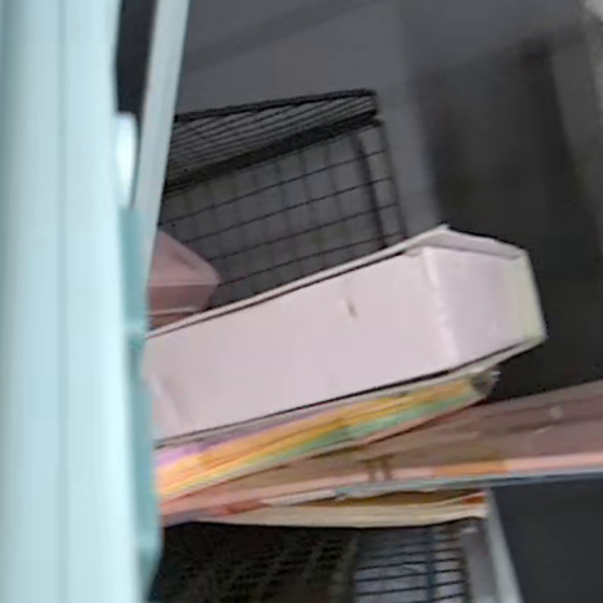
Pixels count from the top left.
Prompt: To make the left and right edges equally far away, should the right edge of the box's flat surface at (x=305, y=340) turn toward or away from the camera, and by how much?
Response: turn it away from the camera by 18 degrees

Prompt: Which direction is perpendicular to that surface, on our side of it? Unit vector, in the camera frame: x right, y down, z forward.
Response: x=-0.30, y=-0.03, z=-0.95

